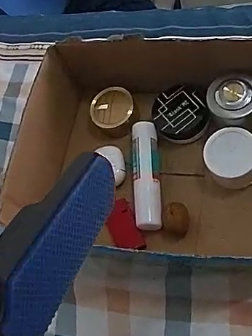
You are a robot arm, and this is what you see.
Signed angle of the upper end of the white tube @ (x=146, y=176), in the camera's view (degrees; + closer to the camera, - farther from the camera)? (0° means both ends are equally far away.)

-20

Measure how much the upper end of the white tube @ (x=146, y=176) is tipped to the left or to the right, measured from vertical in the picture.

Left by 3 degrees

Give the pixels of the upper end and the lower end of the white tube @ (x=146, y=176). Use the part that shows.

(x=143, y=121) and (x=149, y=230)

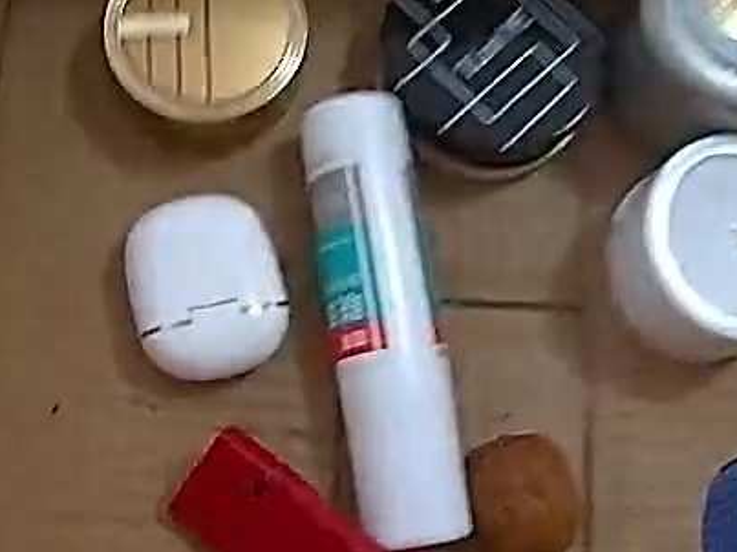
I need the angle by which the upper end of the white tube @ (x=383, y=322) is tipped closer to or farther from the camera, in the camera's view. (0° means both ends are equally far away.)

Farther by 8 degrees

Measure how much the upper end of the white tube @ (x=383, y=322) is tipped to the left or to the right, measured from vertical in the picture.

Left by 10 degrees

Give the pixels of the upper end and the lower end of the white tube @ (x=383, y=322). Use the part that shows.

(x=342, y=94) and (x=421, y=550)

